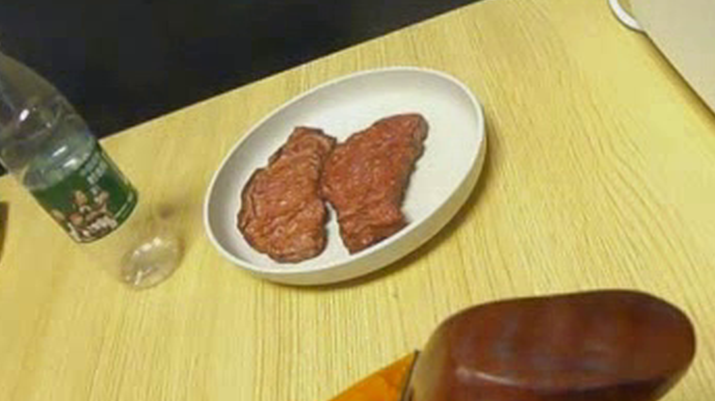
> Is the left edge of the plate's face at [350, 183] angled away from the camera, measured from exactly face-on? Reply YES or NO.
YES
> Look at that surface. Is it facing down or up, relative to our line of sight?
up
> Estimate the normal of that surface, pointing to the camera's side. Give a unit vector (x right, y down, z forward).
x=-0.39, y=-0.66, z=-0.64
